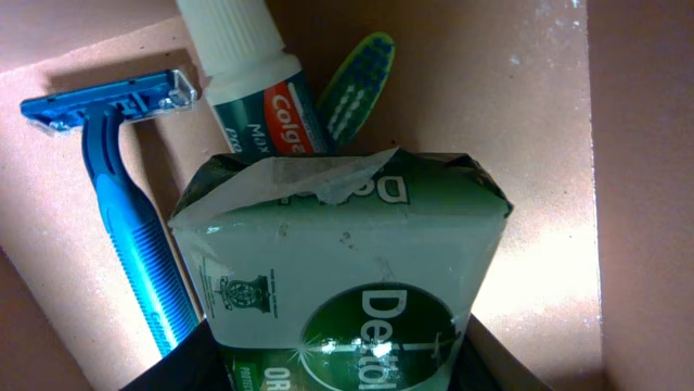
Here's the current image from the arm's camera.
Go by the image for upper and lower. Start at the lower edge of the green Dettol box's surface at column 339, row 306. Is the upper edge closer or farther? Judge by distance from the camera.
closer
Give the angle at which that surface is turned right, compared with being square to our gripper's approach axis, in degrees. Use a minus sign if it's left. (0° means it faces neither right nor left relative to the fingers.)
1
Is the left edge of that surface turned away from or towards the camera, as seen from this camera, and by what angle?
towards by 1 degree
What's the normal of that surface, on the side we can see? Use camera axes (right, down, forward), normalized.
x=0.03, y=0.39, z=-0.92
